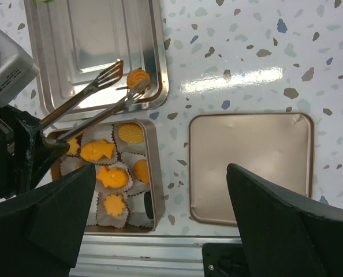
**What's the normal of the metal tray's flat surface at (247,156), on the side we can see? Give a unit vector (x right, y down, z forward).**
[-0.21, 0.09, -0.97]

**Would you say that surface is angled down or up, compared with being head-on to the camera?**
Down.

